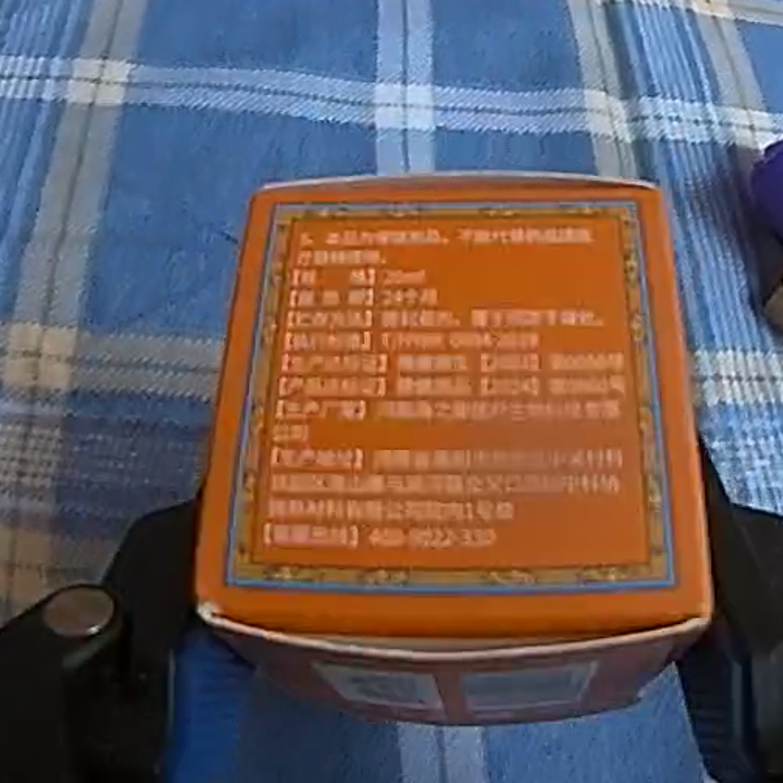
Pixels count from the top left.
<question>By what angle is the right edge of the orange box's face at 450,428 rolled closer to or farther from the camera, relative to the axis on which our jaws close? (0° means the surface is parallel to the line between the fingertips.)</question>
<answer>closer by 3°</answer>
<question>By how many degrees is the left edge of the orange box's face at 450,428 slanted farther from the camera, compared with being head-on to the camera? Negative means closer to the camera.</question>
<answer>3</answer>
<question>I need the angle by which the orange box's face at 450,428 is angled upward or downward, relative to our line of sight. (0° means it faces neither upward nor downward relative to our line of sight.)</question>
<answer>up by 22°</answer>
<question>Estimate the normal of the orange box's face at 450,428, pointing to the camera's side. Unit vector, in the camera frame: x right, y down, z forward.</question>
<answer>x=-0.11, y=-0.41, z=-0.90</answer>
